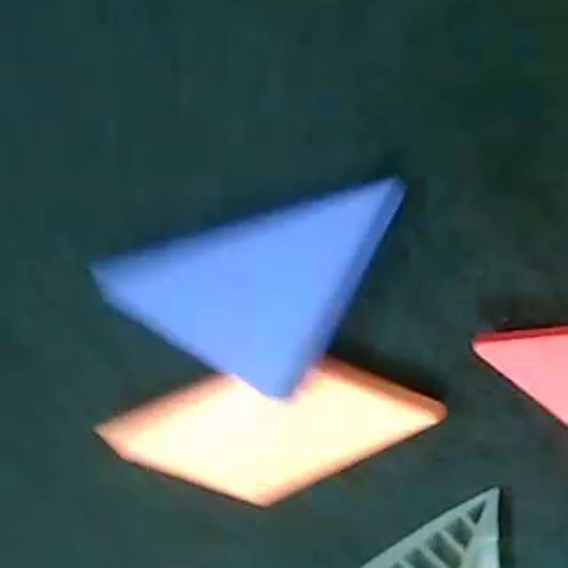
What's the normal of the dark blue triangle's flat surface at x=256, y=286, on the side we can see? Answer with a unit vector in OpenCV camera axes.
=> [-0.41, 0.19, -0.89]
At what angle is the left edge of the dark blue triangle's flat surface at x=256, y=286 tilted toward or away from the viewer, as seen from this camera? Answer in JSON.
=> {"direction": "away", "degrees": 26}
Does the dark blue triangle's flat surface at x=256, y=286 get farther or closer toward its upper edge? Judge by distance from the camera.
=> Closer
